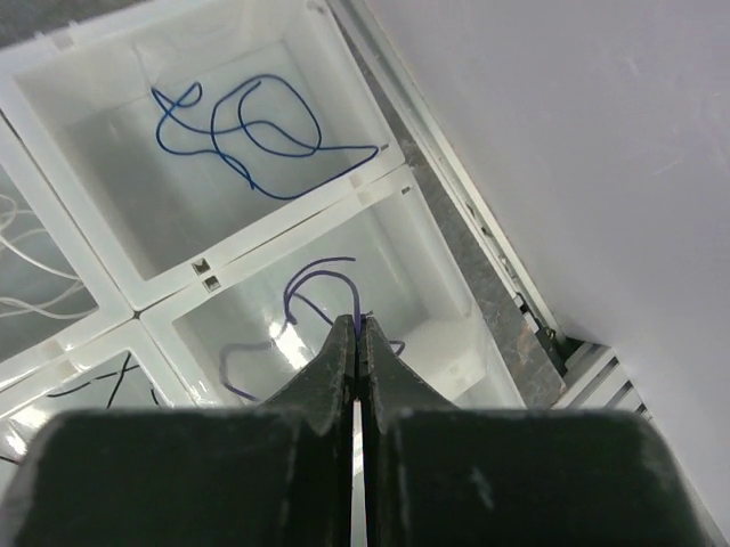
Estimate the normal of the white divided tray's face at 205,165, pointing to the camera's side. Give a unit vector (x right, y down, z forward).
(0.35, 0.04, -0.94)

